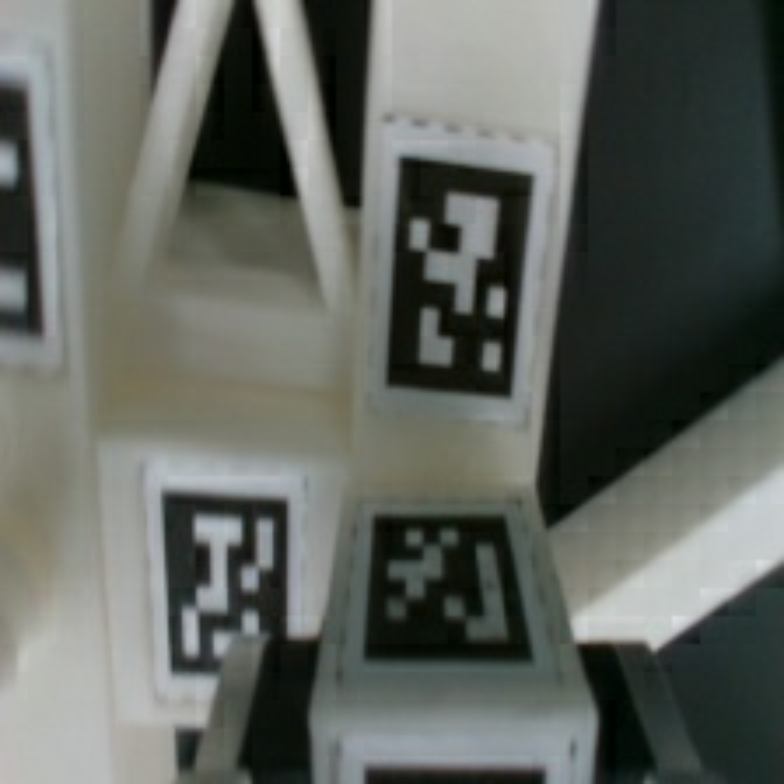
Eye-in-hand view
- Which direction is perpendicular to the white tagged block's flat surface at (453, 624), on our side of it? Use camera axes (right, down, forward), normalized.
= [0.00, -0.91, -0.41]
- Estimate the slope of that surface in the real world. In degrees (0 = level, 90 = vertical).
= 90 degrees.
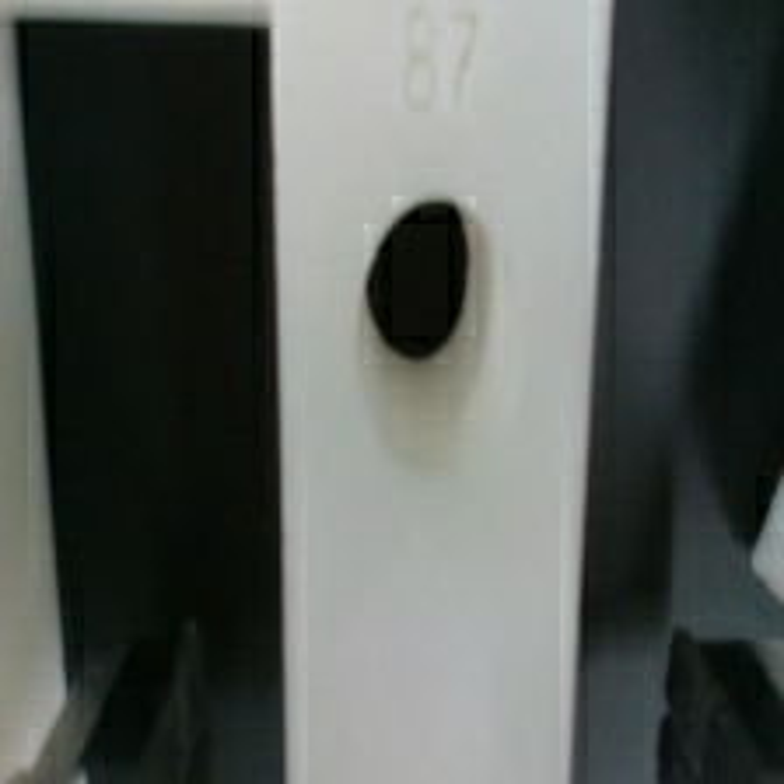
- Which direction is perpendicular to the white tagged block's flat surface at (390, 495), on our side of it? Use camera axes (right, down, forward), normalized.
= [0.03, 0.22, -0.97]
